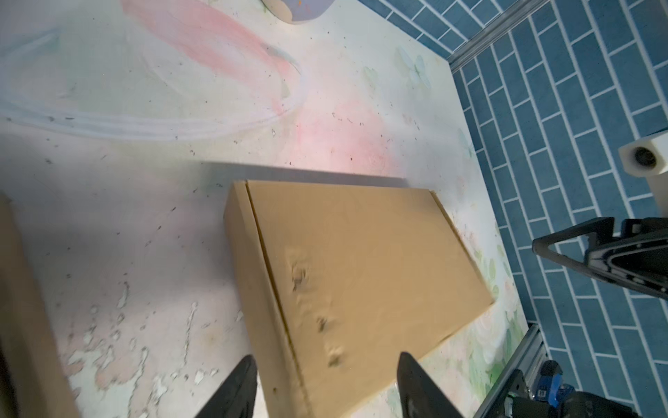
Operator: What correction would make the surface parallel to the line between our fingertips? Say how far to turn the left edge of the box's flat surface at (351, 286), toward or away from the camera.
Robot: turn it 29° away from the camera
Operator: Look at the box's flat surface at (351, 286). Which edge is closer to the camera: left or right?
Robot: left
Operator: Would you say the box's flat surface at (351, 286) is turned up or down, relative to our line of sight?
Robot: up
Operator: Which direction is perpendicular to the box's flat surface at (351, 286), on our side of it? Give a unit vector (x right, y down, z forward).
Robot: [0.53, -0.52, -0.68]
